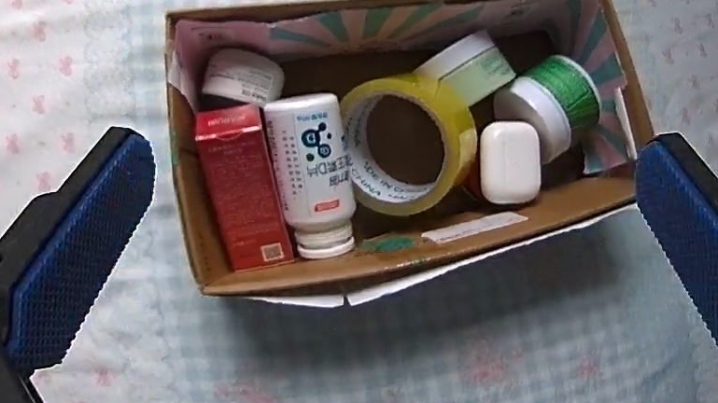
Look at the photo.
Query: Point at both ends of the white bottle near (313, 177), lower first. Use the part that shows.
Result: (327, 259) and (300, 95)
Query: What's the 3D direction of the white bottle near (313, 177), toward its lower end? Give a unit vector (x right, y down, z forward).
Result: (0.14, 0.95, 0.29)
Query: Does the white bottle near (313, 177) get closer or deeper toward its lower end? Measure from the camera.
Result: deeper
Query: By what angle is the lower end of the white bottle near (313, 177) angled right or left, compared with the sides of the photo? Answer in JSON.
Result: {"direction": "right", "degrees": 9}
